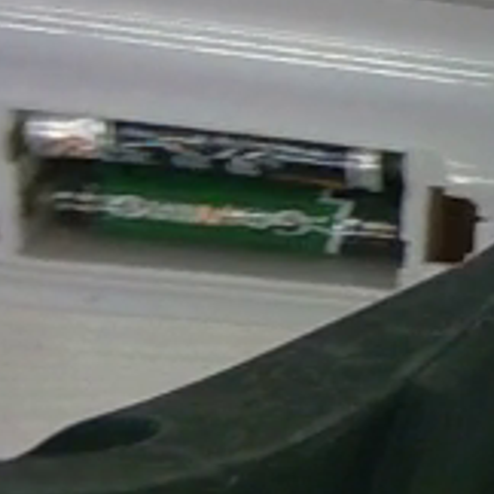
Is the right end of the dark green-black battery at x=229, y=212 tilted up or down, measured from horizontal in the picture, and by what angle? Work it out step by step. Ends: right x=409, y=228; left x=27, y=194
Result: 5° down.
